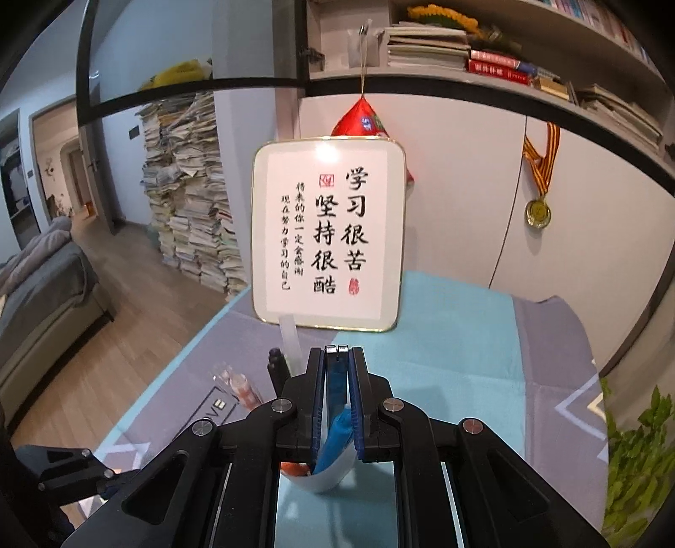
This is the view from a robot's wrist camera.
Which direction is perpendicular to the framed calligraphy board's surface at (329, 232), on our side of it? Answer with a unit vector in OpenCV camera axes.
[-0.13, 0.16, -0.98]

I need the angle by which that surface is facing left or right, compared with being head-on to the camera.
9° left

